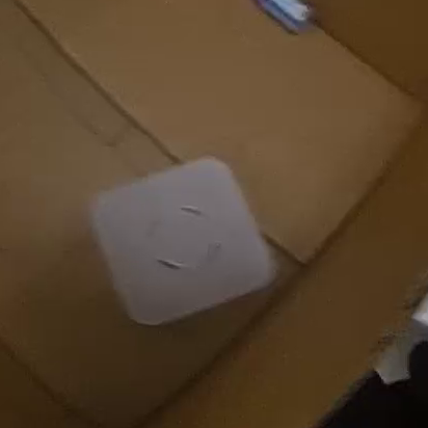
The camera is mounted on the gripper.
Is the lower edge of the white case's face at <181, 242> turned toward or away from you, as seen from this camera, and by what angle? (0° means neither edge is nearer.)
3 degrees toward

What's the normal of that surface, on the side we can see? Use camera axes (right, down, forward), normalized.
x=0.01, y=-0.09, z=-1.00

